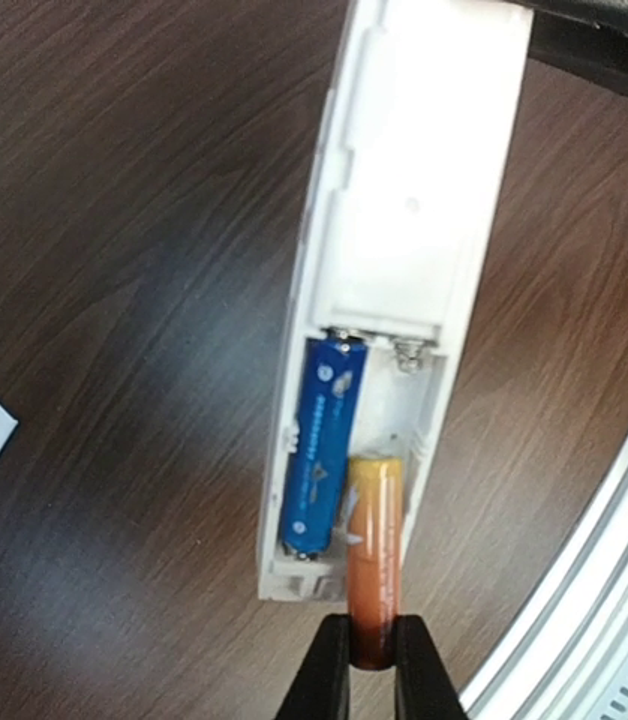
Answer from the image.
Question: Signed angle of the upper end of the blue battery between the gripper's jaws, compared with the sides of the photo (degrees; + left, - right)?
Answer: -9

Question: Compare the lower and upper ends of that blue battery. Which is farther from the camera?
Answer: Lower

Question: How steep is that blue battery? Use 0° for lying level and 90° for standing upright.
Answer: 27°

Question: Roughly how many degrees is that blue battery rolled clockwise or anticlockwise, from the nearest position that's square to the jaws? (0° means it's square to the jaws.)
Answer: 10° clockwise

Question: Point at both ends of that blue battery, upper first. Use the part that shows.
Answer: 338,334 and 303,555

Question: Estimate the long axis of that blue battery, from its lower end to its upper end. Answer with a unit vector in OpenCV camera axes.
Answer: (0.15, -0.95, -0.28)

